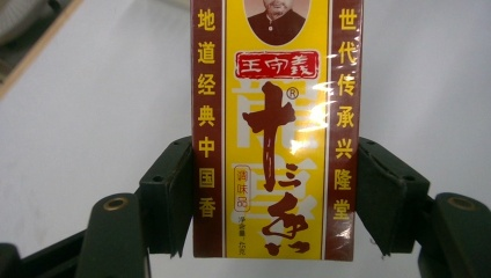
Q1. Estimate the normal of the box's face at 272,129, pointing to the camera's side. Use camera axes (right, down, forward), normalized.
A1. x=-0.04, y=0.09, z=-0.99

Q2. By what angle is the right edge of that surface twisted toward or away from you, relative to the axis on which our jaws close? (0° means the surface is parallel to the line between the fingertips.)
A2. Toward by 2 degrees.

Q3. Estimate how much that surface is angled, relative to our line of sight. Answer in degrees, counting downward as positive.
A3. 3

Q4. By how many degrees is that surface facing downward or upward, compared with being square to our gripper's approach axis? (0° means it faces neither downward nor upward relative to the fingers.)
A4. Up by 12 degrees.

